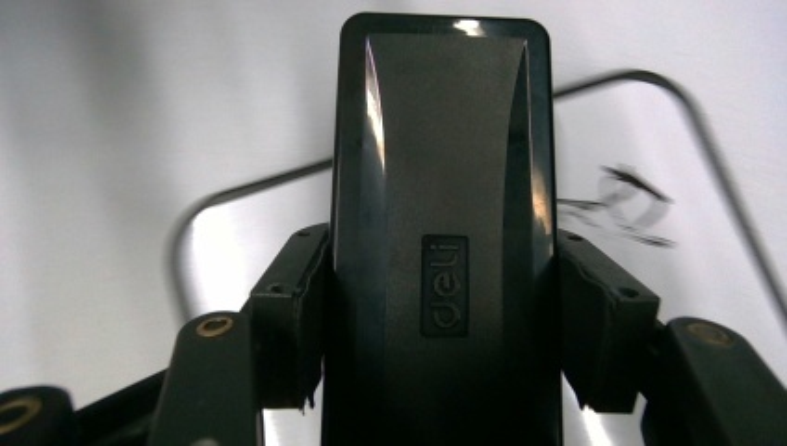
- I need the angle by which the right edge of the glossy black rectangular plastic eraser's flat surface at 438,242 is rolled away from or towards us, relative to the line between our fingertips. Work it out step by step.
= Normal (right, down, forward): x=-0.01, y=-0.12, z=-0.99
Line between the fingertips: x=1.00, y=0.01, z=0.01
Result: 1 deg towards.
